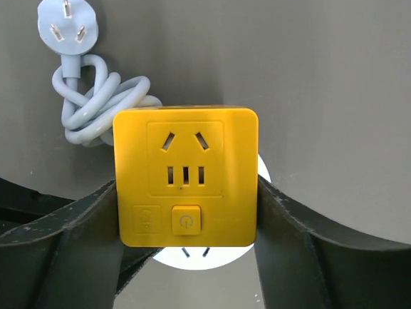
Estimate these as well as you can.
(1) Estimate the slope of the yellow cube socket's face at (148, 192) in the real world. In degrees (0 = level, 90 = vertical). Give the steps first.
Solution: Normal (right, down, forward): [0.01, 0.15, -0.99]
Up: [0.02, 0.22, -0.98]
Result: 4°
